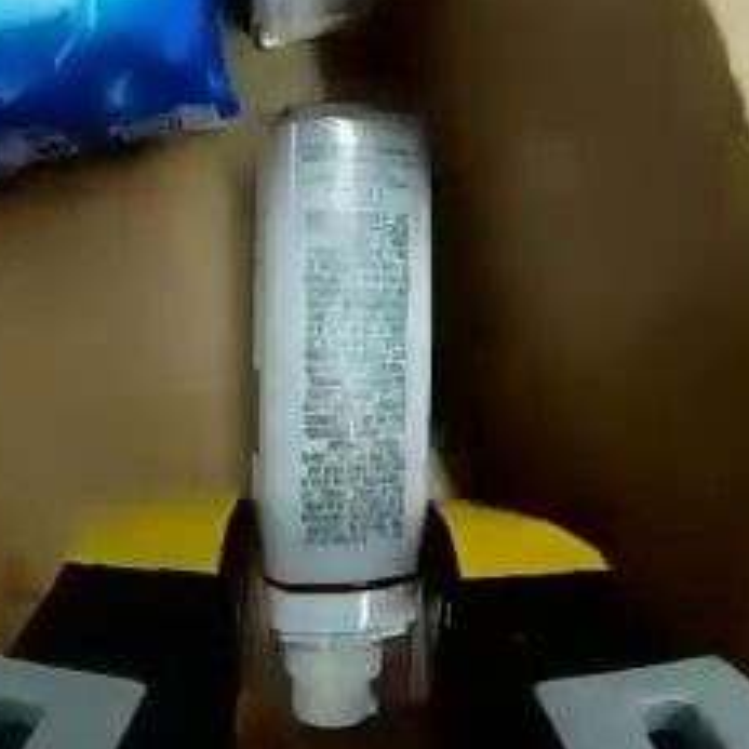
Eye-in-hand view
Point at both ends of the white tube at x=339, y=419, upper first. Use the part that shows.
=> x=345, y=108 and x=329, y=725
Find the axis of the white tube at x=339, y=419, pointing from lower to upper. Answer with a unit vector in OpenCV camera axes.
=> x=0.02, y=-0.99, z=-0.11
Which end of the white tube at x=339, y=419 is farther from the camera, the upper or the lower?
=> lower
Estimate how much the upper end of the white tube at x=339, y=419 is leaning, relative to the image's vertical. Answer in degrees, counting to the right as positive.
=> 1
